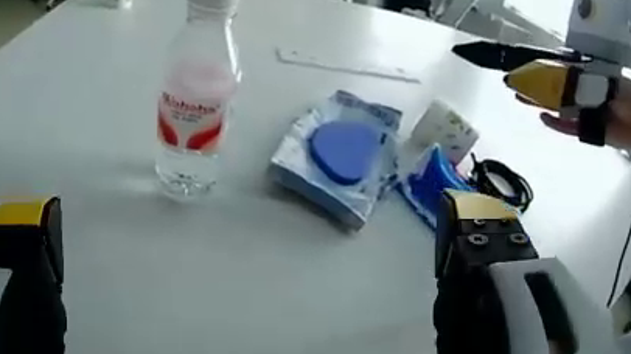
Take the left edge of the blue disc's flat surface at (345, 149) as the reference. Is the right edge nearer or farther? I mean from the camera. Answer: farther
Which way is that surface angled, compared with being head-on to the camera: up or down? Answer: up
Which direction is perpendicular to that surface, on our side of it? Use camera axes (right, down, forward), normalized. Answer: x=0.34, y=-0.68, z=-0.65
